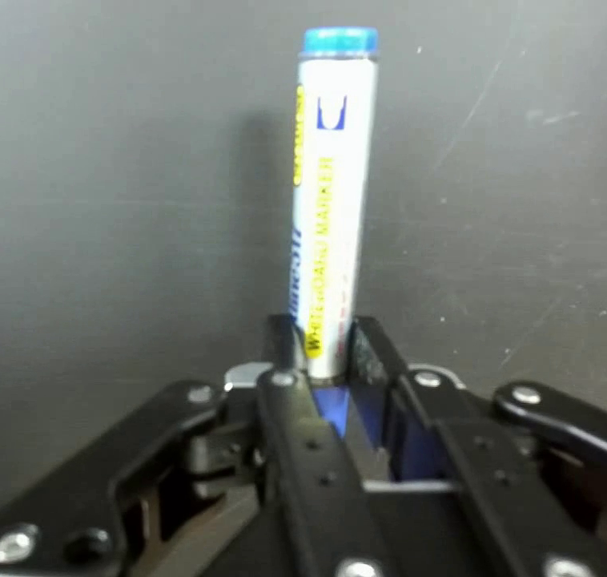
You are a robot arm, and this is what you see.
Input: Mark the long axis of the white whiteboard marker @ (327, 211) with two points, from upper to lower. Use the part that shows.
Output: (335, 27) and (321, 381)
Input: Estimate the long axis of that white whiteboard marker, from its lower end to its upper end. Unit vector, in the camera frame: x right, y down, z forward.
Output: x=0.02, y=-0.92, z=-0.40
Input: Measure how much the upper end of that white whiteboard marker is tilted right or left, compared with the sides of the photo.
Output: 2 degrees right
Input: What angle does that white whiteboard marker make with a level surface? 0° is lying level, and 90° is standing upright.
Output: 7 degrees
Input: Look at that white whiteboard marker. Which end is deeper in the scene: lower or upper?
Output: lower
